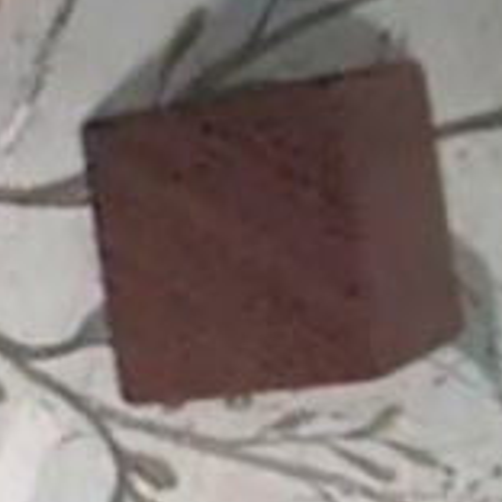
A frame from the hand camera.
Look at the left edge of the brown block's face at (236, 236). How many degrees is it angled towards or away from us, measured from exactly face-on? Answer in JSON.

{"direction": "away", "degrees": 21}

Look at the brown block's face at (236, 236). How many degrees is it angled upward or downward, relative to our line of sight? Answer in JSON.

{"direction": "down", "degrees": 6}

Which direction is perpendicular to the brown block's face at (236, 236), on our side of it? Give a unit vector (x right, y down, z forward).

[-0.35, 0.11, -0.93]

